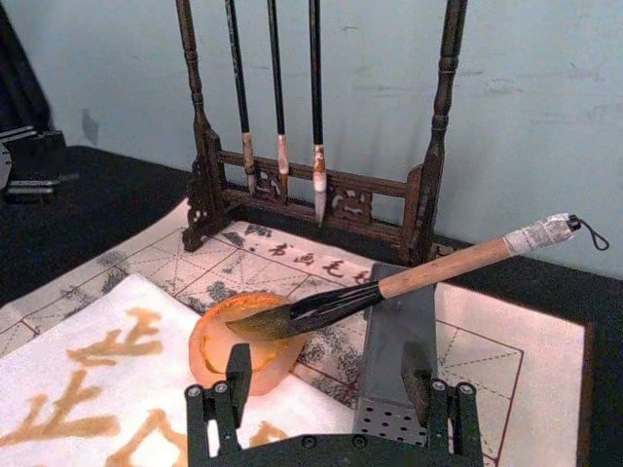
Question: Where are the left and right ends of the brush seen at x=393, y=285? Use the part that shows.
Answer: x=231, y=340 and x=579, y=221

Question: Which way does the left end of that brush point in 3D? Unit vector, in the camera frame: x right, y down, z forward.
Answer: [-0.81, 0.37, 0.45]

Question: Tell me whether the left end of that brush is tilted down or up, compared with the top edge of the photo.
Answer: Down

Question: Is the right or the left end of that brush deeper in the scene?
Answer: Left

